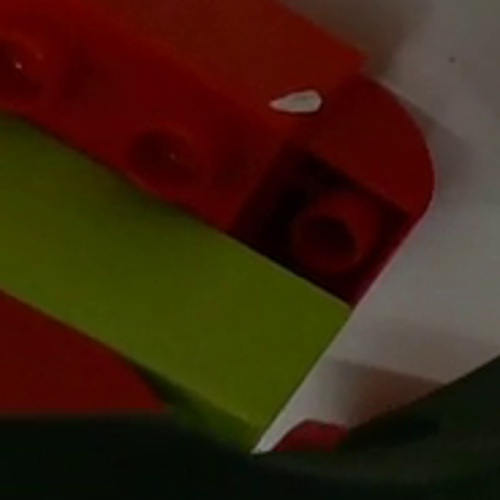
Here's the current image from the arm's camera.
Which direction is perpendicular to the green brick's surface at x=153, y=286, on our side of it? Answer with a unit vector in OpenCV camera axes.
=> x=0.36, y=-0.61, z=-0.71
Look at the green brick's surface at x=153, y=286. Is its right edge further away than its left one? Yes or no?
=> yes
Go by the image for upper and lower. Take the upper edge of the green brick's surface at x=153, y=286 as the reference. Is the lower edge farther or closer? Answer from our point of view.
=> closer
